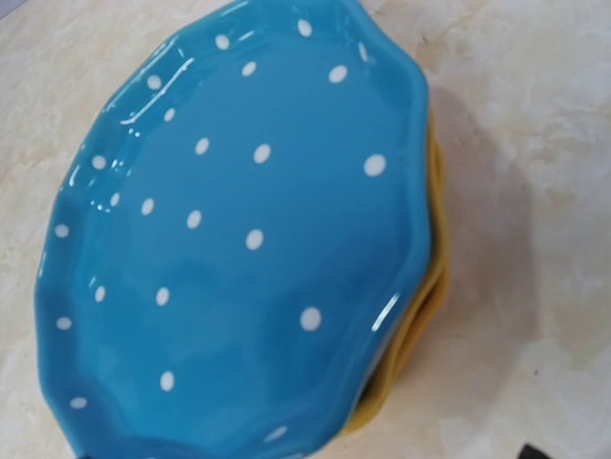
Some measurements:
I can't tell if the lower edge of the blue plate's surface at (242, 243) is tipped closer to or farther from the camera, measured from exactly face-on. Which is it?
Closer to the camera

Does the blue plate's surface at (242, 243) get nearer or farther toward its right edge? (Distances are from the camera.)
Nearer

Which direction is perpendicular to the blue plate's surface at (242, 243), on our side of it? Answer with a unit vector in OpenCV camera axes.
[-0.55, -0.30, -0.78]

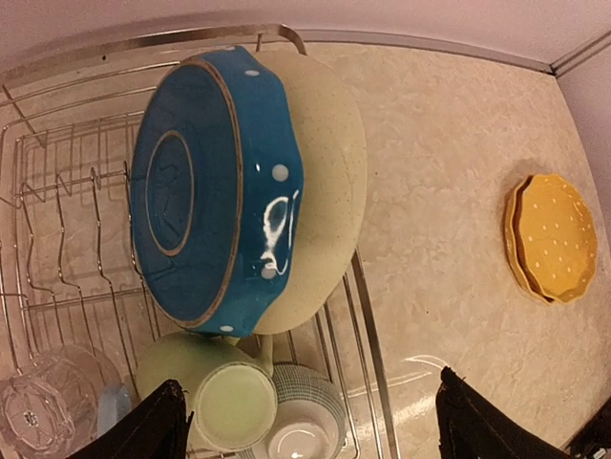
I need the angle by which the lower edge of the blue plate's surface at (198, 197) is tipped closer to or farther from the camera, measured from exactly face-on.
0 degrees

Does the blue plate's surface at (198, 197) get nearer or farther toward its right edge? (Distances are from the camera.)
Nearer

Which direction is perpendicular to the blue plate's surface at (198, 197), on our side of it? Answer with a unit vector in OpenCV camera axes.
[-0.69, 0.06, -0.73]

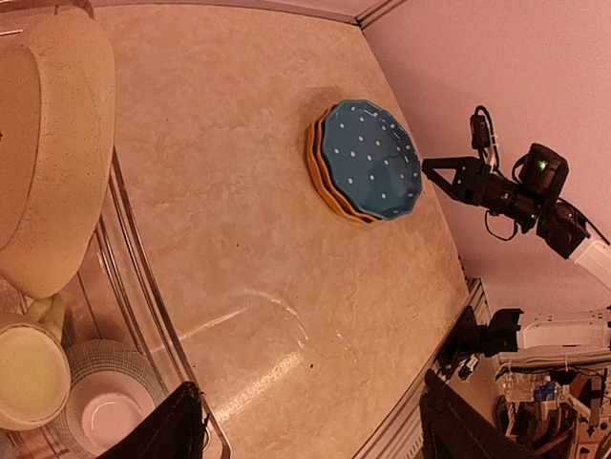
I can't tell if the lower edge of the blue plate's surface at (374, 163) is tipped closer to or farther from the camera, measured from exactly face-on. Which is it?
Closer to the camera

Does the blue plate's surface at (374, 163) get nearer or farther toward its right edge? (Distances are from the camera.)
Farther

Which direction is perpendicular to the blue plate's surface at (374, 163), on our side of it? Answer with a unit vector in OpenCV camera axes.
[0.52, -0.19, -0.83]

